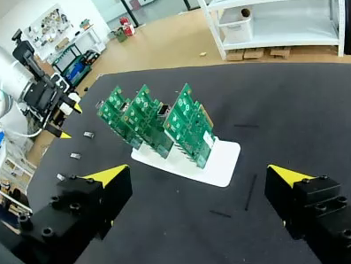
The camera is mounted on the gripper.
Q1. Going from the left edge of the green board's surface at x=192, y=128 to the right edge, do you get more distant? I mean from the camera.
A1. Yes

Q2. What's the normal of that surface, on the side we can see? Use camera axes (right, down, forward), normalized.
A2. x=0.79, y=0.14, z=-0.60

